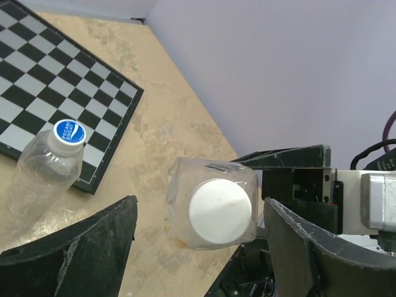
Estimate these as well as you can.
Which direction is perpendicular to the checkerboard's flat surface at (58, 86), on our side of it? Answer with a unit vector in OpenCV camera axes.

x=0.62, y=-0.49, z=-0.61

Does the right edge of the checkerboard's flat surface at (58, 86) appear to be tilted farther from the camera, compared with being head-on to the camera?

Yes

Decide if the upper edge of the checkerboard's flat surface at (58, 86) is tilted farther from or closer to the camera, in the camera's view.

Farther from the camera

